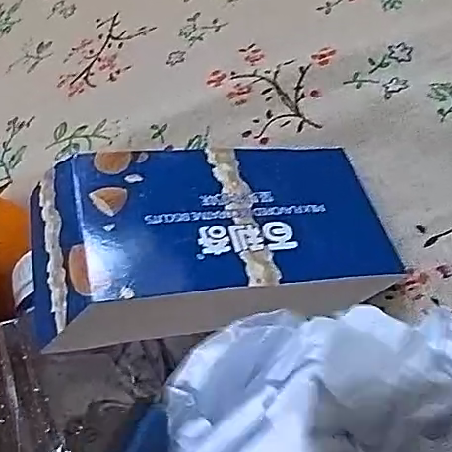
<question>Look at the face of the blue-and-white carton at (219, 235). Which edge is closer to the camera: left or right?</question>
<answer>The left edge</answer>
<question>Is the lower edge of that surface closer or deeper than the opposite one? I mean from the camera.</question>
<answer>Closer</answer>
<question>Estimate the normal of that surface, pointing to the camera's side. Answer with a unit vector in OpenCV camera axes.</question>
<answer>(0.16, -0.67, -0.72)</answer>
